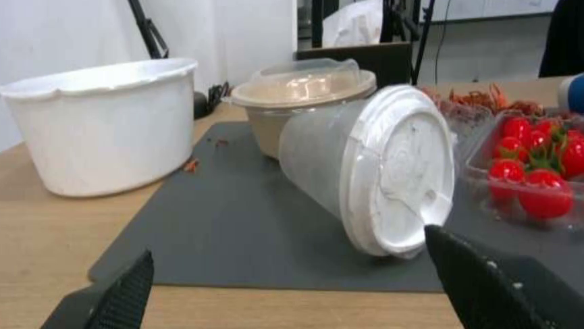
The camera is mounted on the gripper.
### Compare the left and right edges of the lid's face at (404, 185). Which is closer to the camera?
Left.

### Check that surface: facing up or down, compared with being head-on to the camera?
Down.

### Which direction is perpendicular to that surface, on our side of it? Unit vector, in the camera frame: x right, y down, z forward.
(0.46, 0.16, -0.88)

